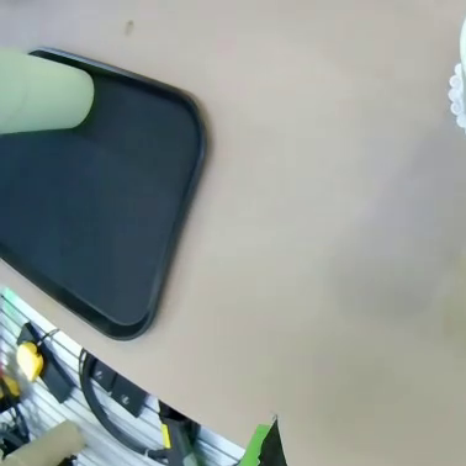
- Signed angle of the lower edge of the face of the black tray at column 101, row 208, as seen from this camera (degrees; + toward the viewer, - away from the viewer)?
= -6
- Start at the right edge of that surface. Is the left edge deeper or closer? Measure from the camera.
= deeper
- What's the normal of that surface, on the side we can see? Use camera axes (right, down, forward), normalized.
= x=-0.43, y=0.11, z=-0.89
